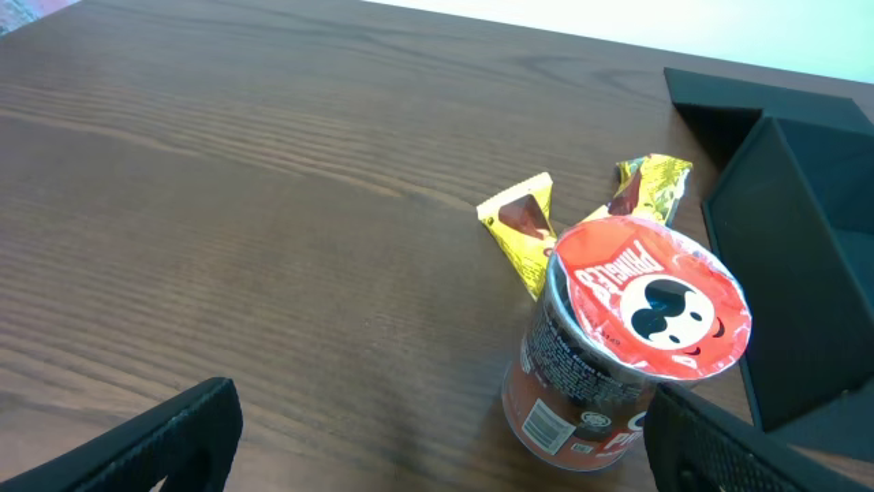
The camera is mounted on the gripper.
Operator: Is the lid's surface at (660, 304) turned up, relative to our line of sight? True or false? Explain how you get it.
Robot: Normal (right, down, forward): [0.06, -0.67, -0.74]
Result: true
